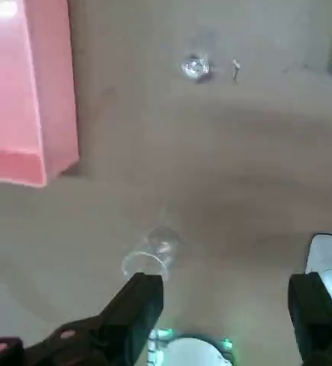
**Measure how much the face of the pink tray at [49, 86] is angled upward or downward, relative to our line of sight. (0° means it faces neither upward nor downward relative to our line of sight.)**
downward by 7°

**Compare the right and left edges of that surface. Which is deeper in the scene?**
the right edge

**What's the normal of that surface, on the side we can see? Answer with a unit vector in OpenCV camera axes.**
(0.97, 0.13, -0.20)

